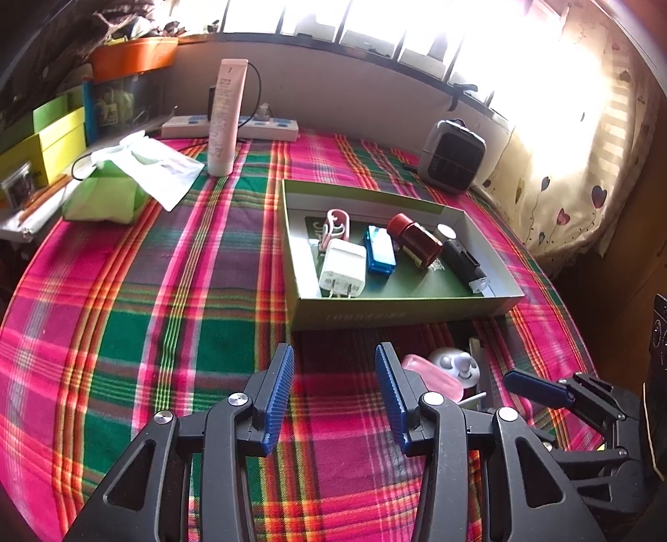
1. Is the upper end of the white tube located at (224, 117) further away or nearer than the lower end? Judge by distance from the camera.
nearer
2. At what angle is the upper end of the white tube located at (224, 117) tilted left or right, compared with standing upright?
right by 2°
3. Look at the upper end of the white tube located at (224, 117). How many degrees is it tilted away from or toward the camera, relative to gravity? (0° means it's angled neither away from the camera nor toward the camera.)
away from the camera by 4°
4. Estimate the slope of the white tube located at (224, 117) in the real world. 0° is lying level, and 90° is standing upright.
86°
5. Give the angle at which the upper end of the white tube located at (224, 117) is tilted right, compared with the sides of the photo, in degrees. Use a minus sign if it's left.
8
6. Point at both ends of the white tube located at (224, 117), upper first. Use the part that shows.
(235, 58) and (218, 176)
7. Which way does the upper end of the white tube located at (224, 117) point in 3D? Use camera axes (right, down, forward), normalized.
(0.27, -0.73, -0.63)
